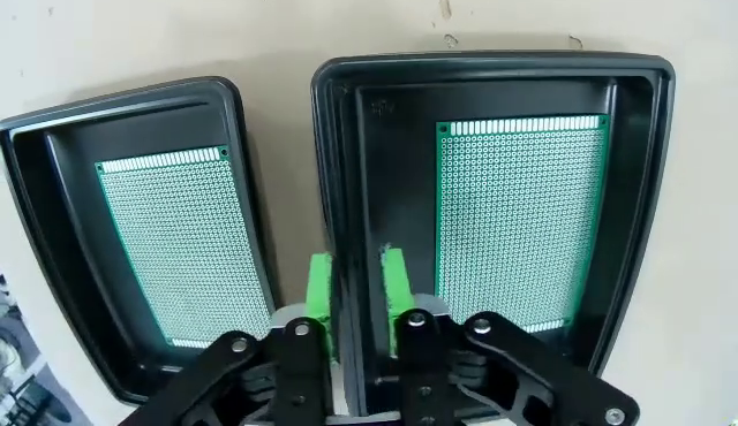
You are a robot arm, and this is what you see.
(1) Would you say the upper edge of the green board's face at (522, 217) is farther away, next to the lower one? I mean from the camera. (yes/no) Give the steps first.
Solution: Normal (right, down, forward): (-0.02, 0.44, -0.90)
Result: no
